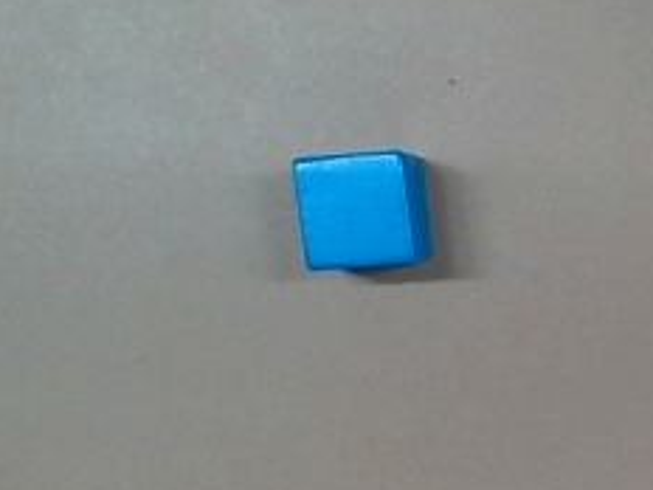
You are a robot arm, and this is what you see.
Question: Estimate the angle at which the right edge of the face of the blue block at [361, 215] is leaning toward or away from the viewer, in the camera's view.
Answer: 12° toward

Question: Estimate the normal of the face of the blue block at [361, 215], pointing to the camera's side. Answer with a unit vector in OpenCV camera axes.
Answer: [-0.24, 0.02, -0.97]

